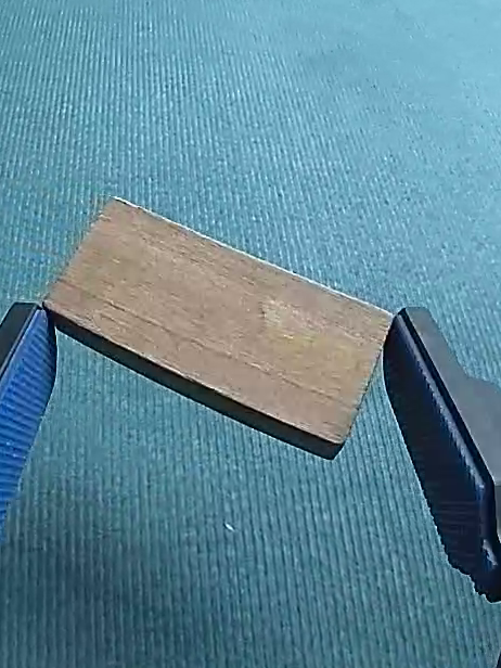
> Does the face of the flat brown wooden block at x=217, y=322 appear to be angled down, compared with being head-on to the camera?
No
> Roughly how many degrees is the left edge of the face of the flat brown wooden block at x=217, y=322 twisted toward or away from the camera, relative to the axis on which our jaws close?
Away by 1 degree
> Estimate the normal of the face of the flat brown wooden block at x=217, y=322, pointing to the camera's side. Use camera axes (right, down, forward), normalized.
(0.05, -0.40, -0.92)
